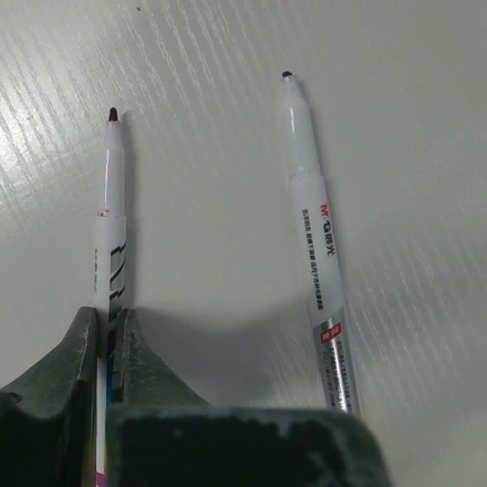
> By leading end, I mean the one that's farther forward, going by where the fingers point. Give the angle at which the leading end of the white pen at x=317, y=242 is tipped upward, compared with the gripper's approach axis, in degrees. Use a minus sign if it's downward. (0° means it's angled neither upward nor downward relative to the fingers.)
47
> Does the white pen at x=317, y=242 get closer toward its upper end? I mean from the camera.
yep
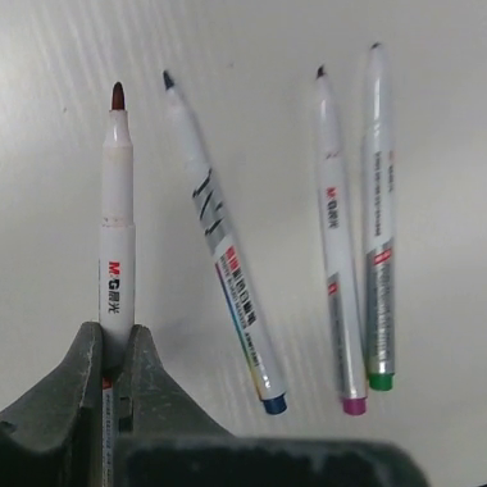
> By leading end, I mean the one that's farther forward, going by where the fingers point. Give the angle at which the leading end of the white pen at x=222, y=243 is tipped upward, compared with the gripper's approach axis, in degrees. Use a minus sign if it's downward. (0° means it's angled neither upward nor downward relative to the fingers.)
46
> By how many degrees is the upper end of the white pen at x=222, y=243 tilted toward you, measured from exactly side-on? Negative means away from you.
4
